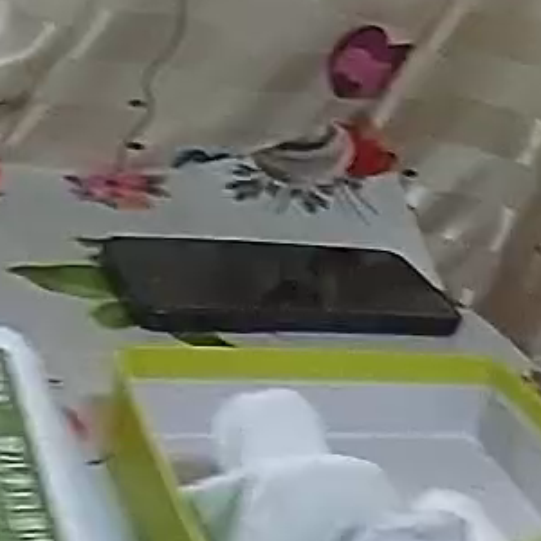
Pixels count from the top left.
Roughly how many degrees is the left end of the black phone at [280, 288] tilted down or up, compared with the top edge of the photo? 3° up
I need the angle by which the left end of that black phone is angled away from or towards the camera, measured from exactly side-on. 23° towards the camera
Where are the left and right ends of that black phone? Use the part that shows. [97, 280] and [462, 302]
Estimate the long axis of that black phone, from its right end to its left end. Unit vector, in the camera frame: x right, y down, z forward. [-0.92, -0.07, -0.38]
